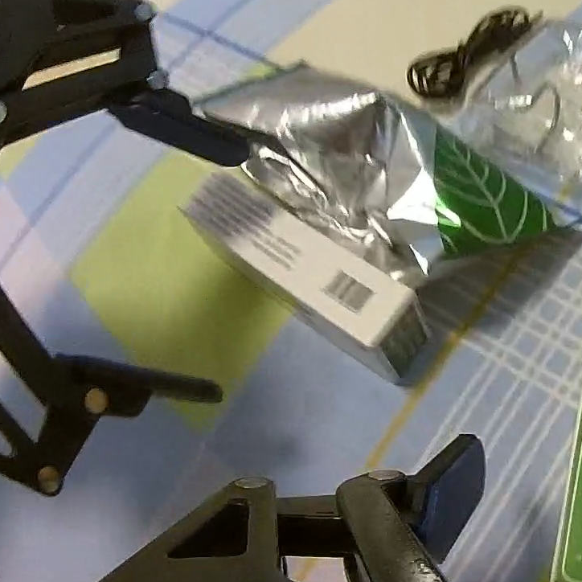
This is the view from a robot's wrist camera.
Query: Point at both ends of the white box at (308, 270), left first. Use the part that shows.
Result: (194, 183) and (428, 353)
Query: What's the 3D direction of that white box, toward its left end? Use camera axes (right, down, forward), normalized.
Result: (-0.67, -0.49, 0.56)
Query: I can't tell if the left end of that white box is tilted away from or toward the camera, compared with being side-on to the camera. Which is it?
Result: Away from the camera.
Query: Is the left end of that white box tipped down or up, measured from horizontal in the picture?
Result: Up.
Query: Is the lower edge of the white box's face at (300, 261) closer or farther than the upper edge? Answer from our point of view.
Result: Closer.
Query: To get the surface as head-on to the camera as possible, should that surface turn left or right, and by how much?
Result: Turn it right by 26 deg.
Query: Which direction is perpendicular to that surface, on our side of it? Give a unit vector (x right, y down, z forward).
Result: (-0.40, -0.43, -0.81)
